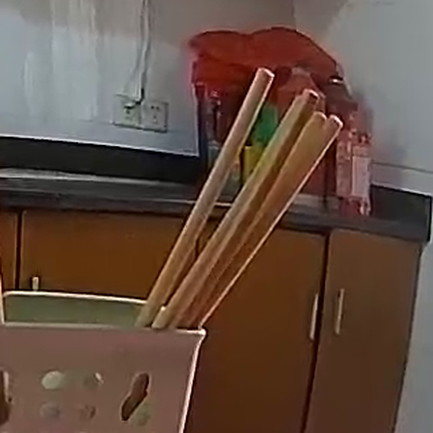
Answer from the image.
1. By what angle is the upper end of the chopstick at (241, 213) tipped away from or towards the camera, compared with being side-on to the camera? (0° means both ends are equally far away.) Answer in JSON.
{"direction": "away", "degrees": 3}
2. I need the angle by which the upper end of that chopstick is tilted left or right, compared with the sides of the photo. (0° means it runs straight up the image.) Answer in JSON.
{"direction": "right", "degrees": 32}
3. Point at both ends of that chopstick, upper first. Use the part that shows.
(313, 90) and (163, 334)
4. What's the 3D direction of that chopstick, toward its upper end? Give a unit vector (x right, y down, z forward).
x=0.56, y=-0.83, z=0.02
